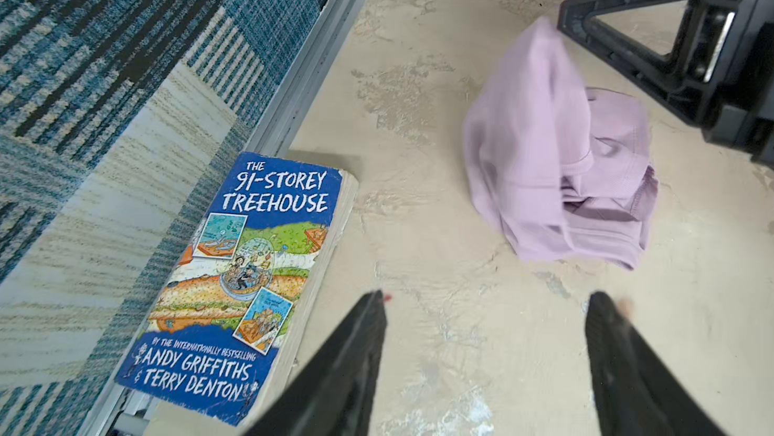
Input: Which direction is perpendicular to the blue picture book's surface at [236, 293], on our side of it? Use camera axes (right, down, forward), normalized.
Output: (-0.28, -0.29, -0.92)
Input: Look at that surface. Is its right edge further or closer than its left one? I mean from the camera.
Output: Closer.
